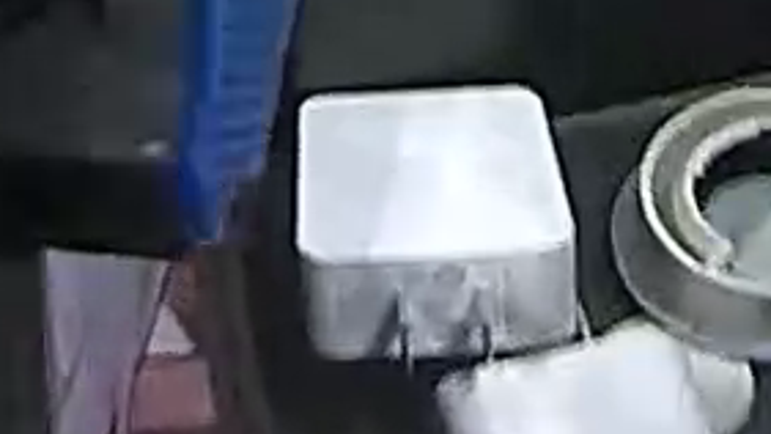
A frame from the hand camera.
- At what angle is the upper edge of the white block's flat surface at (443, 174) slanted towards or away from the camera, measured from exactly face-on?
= 55° away
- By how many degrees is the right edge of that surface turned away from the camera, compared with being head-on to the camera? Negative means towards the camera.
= 1
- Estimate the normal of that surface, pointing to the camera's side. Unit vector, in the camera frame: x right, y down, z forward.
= x=0.00, y=-0.81, z=-0.59
